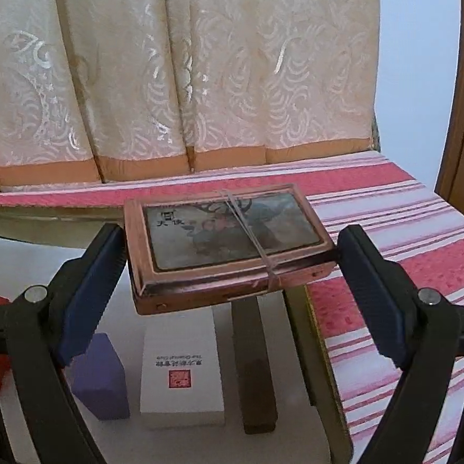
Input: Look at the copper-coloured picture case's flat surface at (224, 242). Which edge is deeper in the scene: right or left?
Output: Right.
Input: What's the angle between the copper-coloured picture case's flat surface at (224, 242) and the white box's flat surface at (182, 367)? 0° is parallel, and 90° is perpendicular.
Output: 17°.
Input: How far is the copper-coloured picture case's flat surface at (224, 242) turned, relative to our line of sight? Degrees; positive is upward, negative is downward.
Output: 35
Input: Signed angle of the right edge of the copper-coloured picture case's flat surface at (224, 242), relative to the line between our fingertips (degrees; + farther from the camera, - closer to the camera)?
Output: 8
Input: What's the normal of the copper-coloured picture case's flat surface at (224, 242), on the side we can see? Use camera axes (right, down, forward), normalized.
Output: (0.14, -0.60, -0.79)
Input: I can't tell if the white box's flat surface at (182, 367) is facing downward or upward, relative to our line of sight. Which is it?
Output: Up.
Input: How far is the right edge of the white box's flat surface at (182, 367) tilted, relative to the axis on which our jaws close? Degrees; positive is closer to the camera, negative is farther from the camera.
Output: 1
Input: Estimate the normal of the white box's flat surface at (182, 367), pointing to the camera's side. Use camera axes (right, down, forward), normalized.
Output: (-0.01, -0.78, -0.63)
